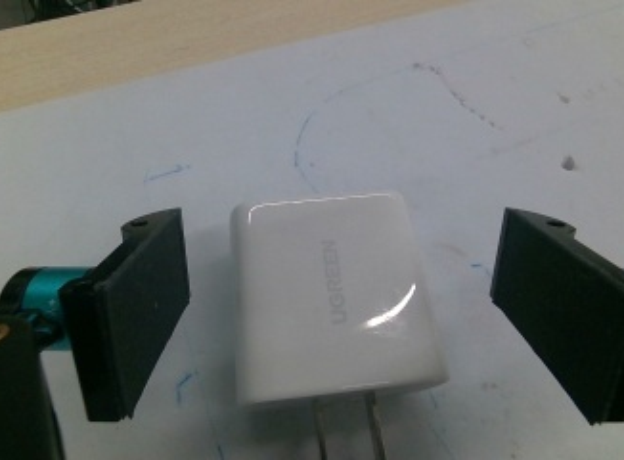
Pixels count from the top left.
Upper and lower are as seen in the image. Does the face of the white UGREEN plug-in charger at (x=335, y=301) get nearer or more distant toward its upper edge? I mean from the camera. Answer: more distant
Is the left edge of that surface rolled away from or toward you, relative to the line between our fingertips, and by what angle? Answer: toward by 3 degrees
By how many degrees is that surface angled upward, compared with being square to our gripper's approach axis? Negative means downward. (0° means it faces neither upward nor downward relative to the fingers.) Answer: 45
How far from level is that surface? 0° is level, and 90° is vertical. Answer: 1 degree
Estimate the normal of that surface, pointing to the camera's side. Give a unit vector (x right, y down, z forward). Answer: (0.07, -0.46, -0.89)
